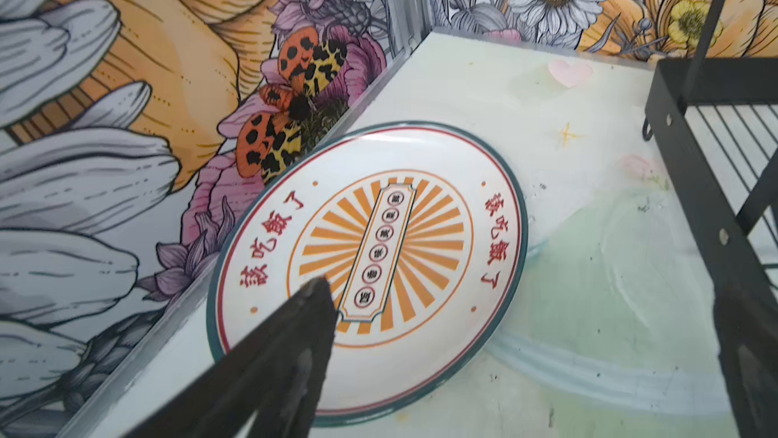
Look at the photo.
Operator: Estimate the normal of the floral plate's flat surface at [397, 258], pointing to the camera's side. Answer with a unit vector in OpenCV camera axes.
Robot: x=-0.20, y=-0.58, z=-0.79
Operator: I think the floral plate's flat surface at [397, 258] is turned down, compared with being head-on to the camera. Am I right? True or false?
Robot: False.
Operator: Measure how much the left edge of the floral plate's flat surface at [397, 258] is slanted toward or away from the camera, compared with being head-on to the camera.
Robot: Away from the camera by 13°.
